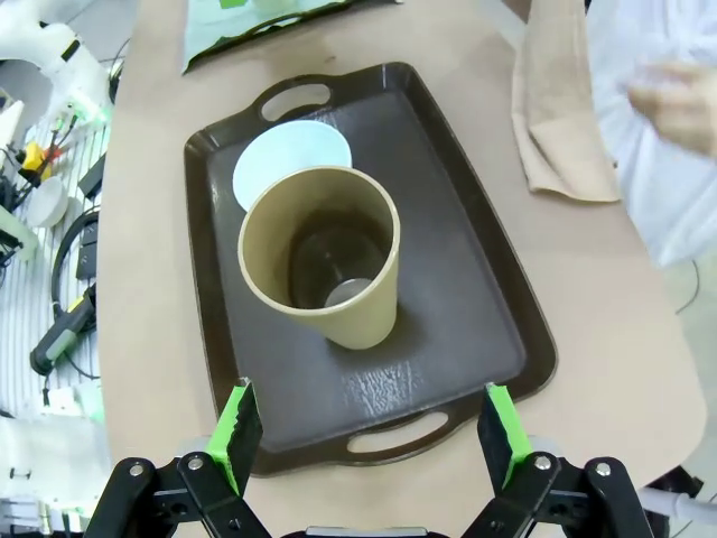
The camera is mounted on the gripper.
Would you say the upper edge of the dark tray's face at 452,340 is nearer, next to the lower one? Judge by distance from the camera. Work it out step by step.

Normal (right, down, forward): (-0.16, -0.37, -0.92)
Result: no

